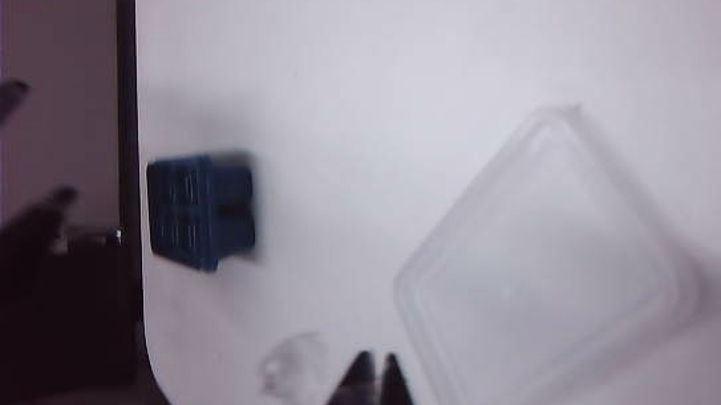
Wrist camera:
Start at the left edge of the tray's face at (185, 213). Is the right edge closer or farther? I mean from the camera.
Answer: closer
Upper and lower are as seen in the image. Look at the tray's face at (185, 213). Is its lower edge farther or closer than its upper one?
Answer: farther
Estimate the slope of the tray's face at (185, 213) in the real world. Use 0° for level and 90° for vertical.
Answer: 4°
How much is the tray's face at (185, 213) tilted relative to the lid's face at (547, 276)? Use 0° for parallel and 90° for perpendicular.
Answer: 4°
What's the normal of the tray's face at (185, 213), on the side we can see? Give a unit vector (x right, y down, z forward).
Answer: [-0.81, 0.12, -0.57]
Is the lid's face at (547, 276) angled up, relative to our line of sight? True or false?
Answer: false
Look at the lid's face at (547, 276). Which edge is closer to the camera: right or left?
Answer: the right edge
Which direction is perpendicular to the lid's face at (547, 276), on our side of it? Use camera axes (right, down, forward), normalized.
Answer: [-0.85, 0.10, -0.52]
